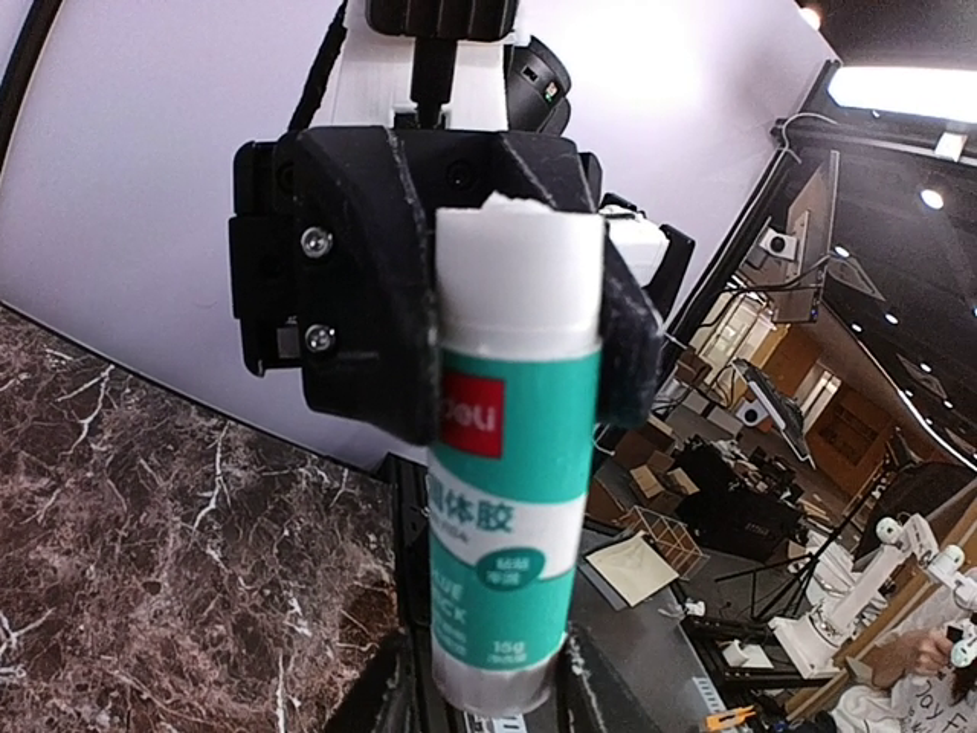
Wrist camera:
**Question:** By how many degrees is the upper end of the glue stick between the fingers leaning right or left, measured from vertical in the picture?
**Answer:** 3 degrees right

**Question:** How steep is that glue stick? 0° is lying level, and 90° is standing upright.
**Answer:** 61 degrees

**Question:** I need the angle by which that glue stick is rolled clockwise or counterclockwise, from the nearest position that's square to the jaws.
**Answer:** 3 degrees clockwise

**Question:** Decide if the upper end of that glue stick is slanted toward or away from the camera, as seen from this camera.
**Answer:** toward the camera

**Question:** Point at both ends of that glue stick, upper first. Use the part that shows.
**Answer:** [521, 195] and [494, 717]

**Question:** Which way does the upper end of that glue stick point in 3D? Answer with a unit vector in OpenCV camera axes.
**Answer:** x=0.03, y=-0.96, z=-0.28

